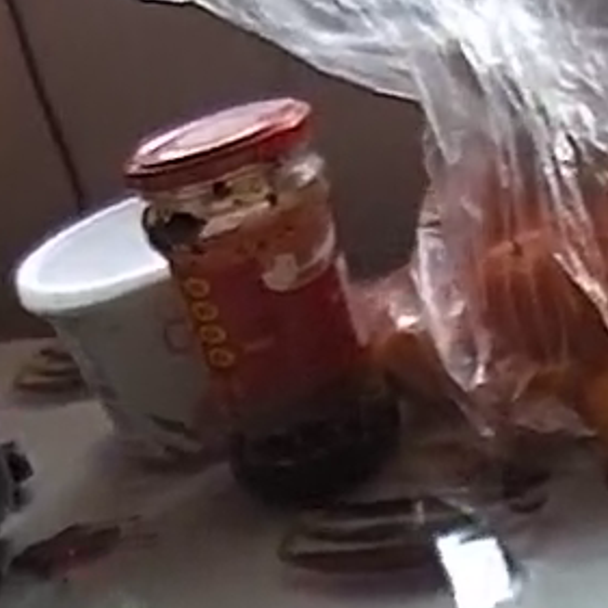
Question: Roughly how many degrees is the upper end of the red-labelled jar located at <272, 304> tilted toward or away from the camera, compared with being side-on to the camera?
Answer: Toward by 20°.

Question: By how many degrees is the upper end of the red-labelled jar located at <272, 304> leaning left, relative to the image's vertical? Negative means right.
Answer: 16

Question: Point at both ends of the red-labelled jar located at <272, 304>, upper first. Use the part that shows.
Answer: <218, 111> and <330, 497>

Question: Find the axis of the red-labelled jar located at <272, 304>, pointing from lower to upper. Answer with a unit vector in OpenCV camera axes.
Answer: x=-0.26, y=-0.90, z=-0.34

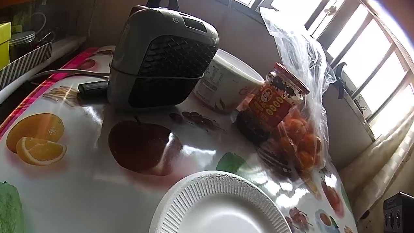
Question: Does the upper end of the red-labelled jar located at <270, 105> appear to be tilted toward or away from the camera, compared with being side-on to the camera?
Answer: Toward.

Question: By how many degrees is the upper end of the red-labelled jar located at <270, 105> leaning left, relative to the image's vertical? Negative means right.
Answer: -36

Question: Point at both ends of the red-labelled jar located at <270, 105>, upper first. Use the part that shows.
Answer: <293, 73> and <247, 137>

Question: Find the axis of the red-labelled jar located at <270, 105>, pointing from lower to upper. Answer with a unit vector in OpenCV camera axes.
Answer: x=0.44, y=-0.79, z=-0.43

